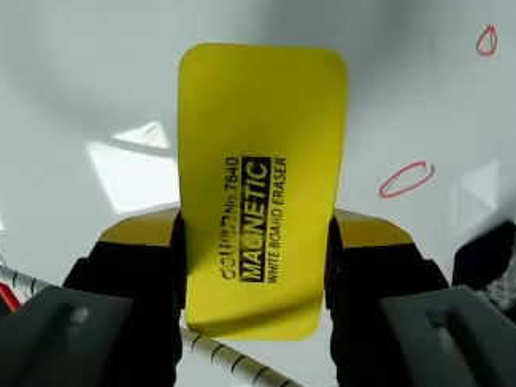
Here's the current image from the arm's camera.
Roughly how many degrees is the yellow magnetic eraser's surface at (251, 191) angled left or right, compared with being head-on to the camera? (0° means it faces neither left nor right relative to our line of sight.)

right by 1°

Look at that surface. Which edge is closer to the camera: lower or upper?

the upper edge

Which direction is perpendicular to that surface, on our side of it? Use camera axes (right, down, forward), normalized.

[0.04, 0.34, -0.94]

